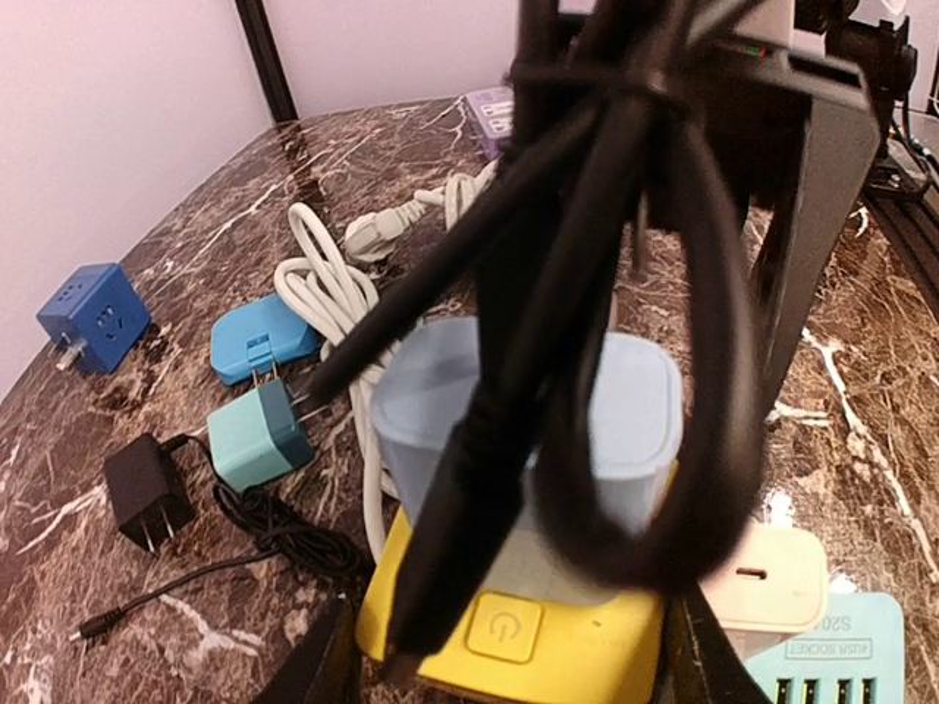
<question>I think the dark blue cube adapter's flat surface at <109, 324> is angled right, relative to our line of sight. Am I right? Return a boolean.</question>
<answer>True</answer>
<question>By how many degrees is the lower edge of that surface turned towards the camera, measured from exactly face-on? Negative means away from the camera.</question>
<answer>-3</answer>
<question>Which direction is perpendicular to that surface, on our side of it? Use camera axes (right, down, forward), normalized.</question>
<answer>x=0.96, y=0.07, z=-0.26</answer>
